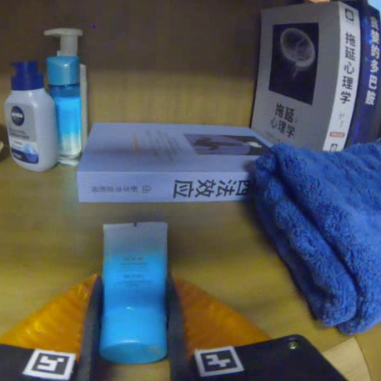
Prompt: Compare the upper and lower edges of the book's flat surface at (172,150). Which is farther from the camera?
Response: upper

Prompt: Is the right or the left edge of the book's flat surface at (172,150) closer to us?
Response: left

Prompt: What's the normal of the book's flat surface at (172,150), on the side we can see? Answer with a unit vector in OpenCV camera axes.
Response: (0.14, -0.84, -0.52)

